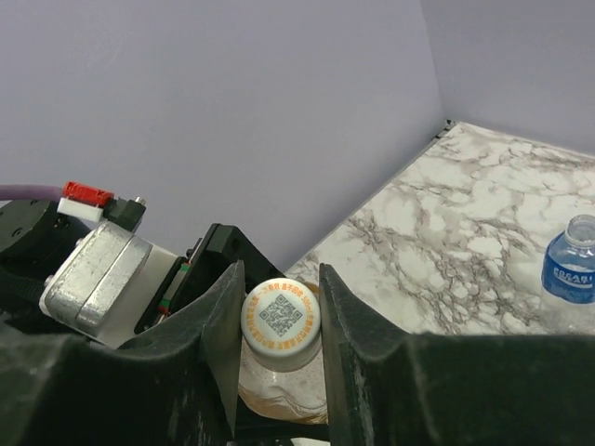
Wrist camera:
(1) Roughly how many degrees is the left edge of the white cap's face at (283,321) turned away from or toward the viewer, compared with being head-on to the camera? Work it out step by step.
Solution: Normal (right, down, forward): (-0.05, -0.54, -0.84)
Result: 5 deg away from the viewer
